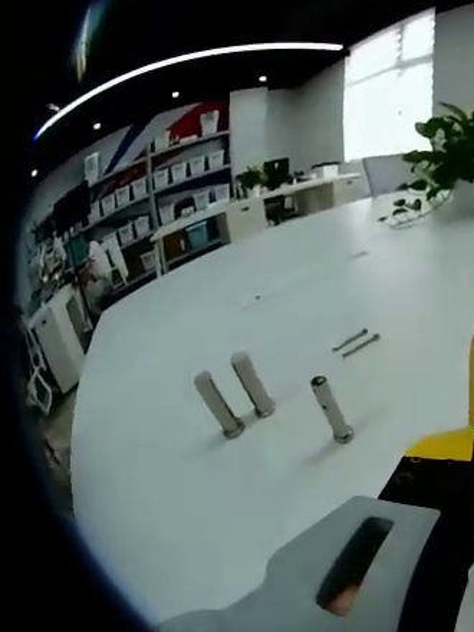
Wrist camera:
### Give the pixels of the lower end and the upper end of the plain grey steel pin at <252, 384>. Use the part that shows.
<270, 415> and <236, 353>

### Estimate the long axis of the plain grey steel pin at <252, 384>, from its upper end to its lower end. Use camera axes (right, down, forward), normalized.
[0.37, 0.86, 0.34]

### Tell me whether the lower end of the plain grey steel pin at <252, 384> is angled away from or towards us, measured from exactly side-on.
away from us

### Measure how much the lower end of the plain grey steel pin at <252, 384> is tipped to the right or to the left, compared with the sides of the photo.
29 degrees to the right

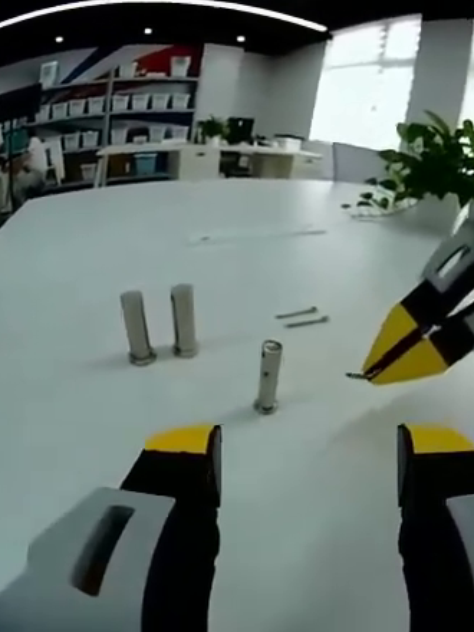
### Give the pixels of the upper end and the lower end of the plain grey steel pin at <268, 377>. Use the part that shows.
<273, 340> and <264, 414>

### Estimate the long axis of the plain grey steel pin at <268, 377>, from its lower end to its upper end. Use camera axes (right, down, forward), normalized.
[0.04, -0.84, -0.55]

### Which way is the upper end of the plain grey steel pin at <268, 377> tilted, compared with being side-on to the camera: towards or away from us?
towards us

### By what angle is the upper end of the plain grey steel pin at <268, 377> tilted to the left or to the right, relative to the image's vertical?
6 degrees to the right

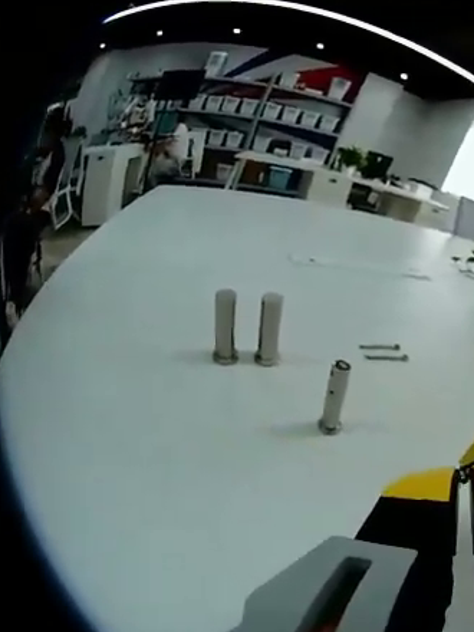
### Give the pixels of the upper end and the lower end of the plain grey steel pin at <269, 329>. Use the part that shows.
<273, 293> and <267, 366>

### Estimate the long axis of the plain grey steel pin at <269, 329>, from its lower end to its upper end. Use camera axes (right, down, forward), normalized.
[0.04, -0.87, -0.50]

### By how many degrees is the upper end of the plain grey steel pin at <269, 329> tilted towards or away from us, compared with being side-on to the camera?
32 degrees towards us

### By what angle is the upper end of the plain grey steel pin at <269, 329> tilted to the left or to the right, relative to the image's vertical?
5 degrees to the right

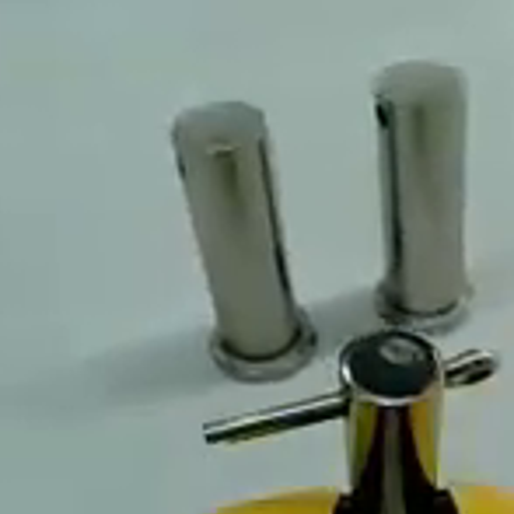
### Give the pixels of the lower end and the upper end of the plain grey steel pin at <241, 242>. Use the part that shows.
<271, 380> and <214, 103>

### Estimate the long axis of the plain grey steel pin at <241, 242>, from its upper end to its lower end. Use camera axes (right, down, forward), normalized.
[0.15, 0.76, 0.63]

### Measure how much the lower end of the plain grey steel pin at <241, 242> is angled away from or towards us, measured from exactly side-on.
39 degrees away from us

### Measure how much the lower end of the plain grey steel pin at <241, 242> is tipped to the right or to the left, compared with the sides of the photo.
12 degrees to the right

